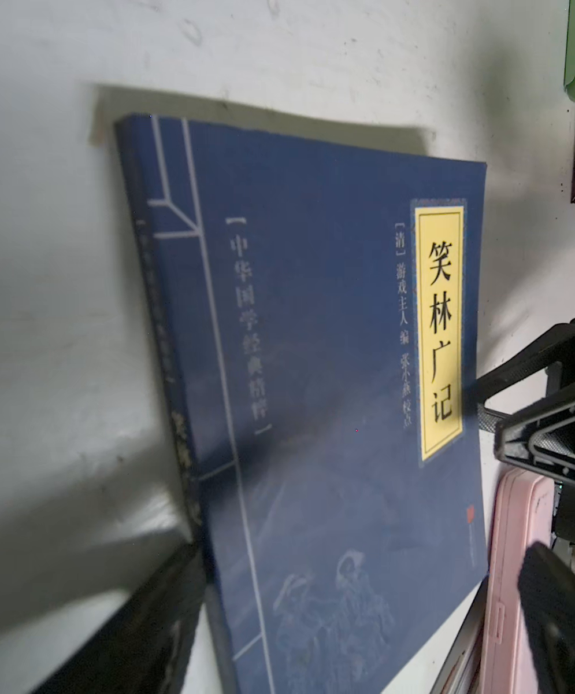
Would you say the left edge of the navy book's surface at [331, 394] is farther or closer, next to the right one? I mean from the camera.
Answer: Closer
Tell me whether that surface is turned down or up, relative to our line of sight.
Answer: Down
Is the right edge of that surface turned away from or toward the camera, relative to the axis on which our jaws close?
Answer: Away
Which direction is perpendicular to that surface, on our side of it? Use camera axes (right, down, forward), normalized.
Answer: (0.59, 0.14, -0.79)
